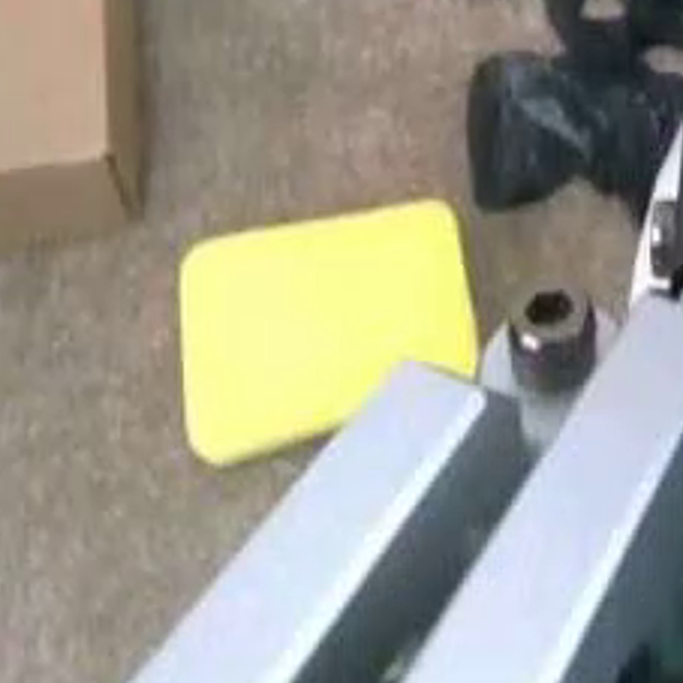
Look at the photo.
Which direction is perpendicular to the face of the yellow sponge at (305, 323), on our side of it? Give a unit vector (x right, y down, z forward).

[-0.03, -0.21, -0.98]

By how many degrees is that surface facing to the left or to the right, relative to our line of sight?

3 degrees to the left

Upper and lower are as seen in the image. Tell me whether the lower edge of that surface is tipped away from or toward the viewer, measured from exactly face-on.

toward the viewer

